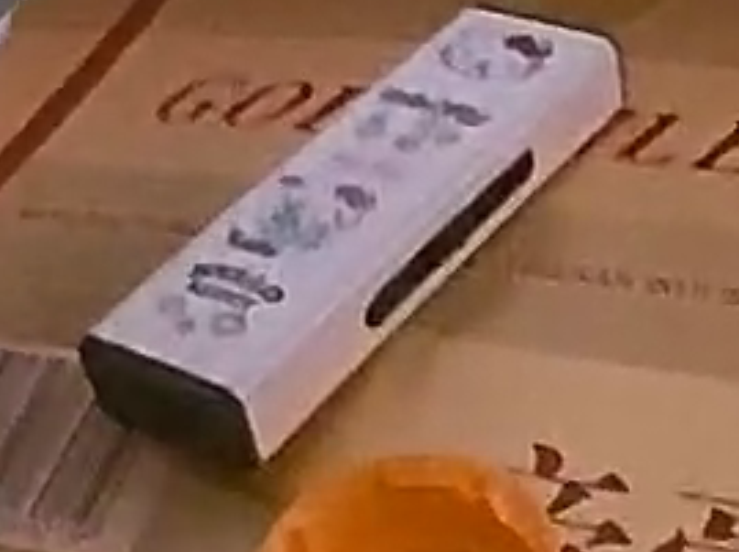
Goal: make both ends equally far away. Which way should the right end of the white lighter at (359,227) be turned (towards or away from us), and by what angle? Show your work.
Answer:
Ends: right (588,17); left (135,443)
Axis, left to right (right, down, forward): x=0.59, y=-0.58, z=0.56
Result: Turn it towards us by 36°
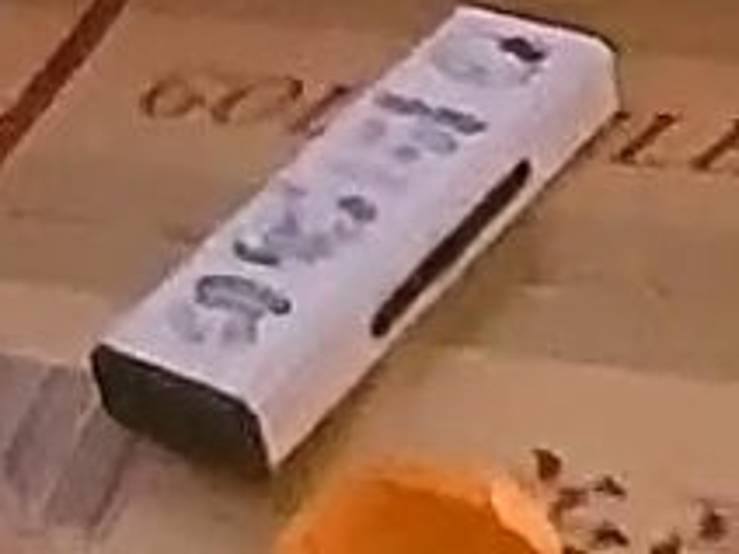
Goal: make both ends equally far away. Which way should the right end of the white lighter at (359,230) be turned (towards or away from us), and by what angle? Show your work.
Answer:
Ends: right (580,15); left (141,448)
Axis, left to right (right, down, forward): x=0.58, y=-0.59, z=0.56
Result: Turn it towards us by 36°
